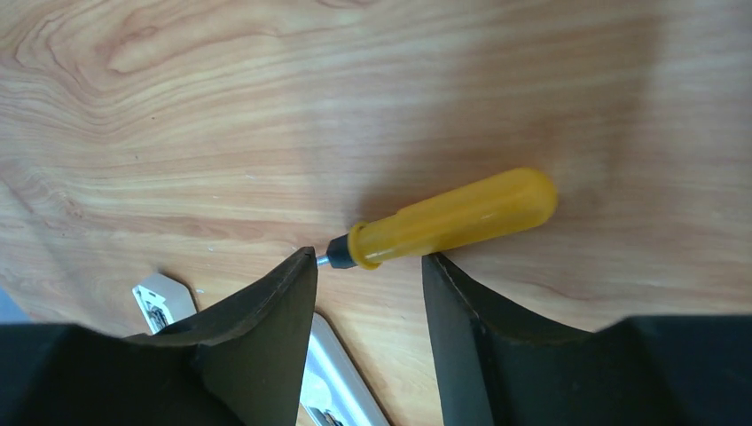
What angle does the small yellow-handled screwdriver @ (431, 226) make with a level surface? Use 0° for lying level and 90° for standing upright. 6 degrees
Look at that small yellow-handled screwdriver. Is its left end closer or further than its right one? further
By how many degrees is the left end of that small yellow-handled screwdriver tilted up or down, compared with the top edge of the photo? down by 17 degrees
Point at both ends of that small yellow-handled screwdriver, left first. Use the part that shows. (317, 260) and (556, 189)
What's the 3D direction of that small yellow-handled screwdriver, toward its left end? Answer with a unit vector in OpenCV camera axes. (-0.80, 0.28, 0.53)
